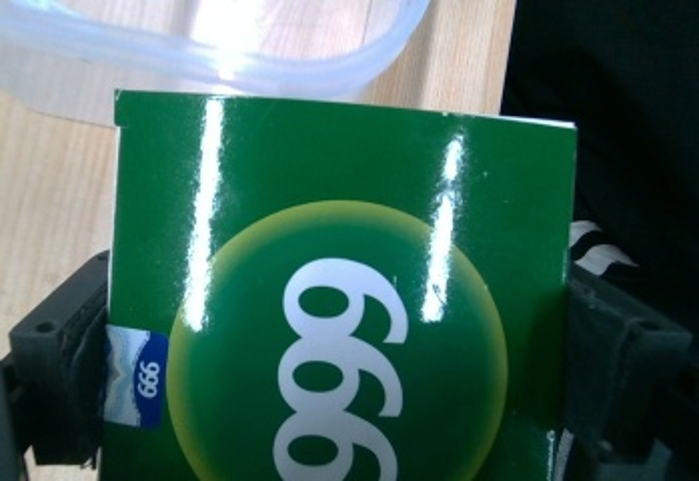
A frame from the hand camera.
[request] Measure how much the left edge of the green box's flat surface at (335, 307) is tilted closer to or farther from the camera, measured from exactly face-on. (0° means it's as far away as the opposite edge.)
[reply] closer to the camera by 7 deg
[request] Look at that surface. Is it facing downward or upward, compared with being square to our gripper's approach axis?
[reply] upward
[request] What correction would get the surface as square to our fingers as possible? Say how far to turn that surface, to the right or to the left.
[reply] turn it to the right by 1 deg
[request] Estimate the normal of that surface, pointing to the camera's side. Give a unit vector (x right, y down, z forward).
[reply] (0.16, 0.03, -0.99)
